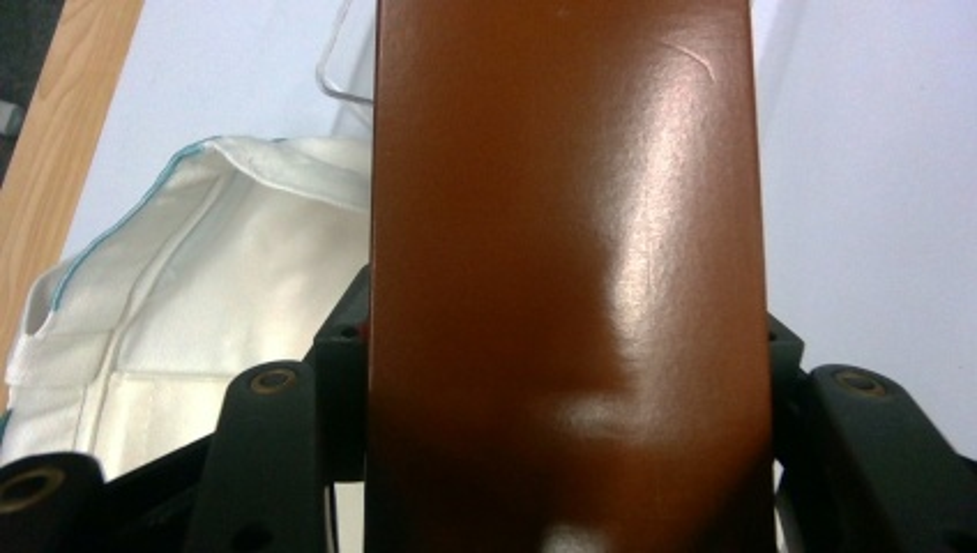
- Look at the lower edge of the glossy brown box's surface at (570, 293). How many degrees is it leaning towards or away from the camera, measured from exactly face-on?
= Towards the camera by 3°
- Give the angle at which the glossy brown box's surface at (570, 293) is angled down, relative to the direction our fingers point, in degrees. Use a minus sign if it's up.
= -22
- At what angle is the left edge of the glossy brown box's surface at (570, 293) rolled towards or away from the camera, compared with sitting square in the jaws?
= Away from the camera by 1°
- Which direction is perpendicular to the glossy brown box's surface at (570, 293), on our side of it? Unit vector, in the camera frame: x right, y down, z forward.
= [-0.01, -0.08, -1.00]
